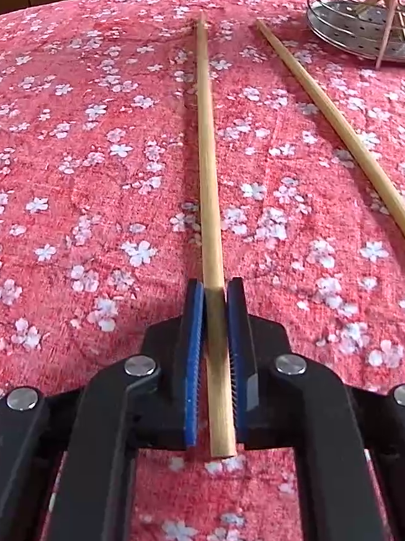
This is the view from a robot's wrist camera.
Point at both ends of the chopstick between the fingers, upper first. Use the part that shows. [201, 17] and [223, 458]
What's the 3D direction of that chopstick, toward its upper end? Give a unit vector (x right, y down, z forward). x=-0.03, y=-0.89, z=0.46
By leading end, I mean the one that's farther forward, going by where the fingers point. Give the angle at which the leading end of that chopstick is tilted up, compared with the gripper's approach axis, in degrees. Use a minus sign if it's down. 36
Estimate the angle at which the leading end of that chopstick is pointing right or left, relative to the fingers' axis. Left by 3 degrees
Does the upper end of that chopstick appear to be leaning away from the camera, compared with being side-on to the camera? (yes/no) Yes
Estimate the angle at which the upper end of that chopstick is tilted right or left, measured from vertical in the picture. Left by 3 degrees
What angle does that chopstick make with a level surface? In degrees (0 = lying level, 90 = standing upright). 0 degrees
